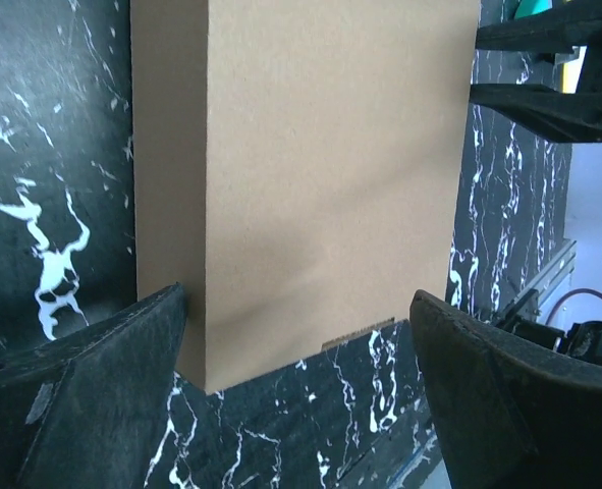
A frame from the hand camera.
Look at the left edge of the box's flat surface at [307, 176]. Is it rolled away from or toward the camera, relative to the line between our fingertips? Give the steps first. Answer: Normal (right, down, forward): [0.67, 0.17, -0.73]
Line between the fingertips: [1.00, 0.00, -0.01]
Result: Toward.
